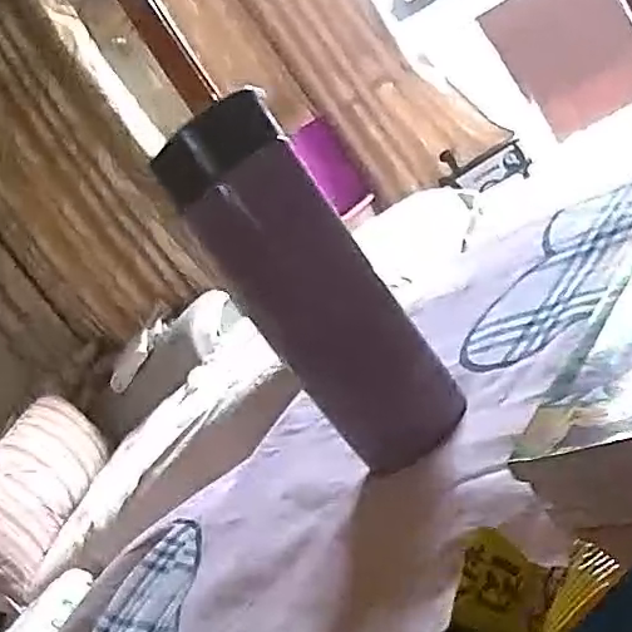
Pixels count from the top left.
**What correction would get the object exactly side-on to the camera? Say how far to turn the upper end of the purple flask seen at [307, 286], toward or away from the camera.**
Turn it 3° away from the camera

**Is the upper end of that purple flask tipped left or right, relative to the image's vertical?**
Left

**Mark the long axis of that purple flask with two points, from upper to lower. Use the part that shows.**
[195, 116] and [430, 455]

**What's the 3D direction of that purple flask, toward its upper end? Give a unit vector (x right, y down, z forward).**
[-0.60, -0.80, -0.08]

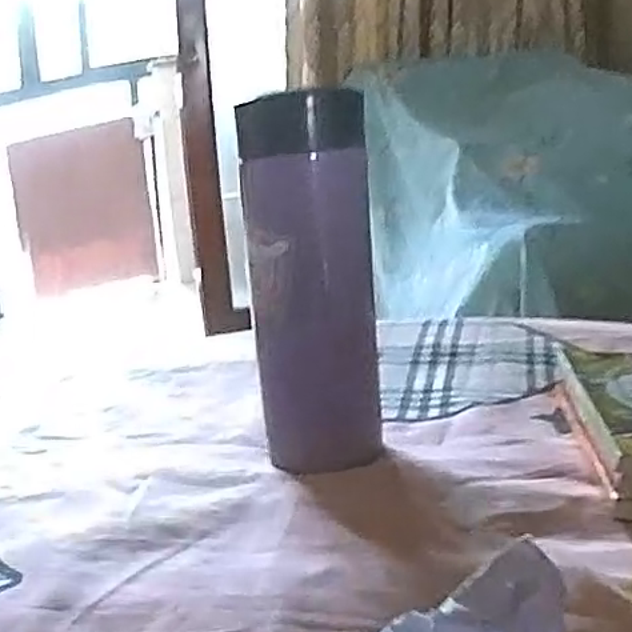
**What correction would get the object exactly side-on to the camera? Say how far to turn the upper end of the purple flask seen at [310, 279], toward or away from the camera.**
Turn it 7° away from the camera

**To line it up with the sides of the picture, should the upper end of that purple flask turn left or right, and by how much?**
Turn it 6° right

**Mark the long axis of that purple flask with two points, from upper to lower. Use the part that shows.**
[293, 90] and [331, 470]

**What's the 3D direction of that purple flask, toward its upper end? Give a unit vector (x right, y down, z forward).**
[-0.11, -0.98, -0.16]

